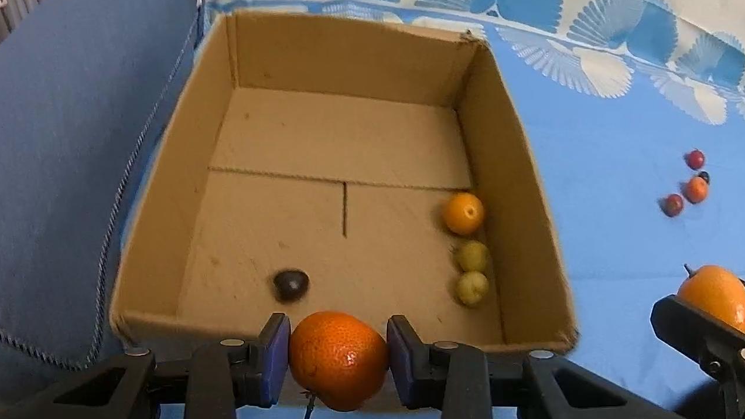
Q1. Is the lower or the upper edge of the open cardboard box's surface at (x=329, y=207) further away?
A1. upper

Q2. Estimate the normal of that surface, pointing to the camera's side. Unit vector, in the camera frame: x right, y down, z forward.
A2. [0.15, -0.59, -0.80]

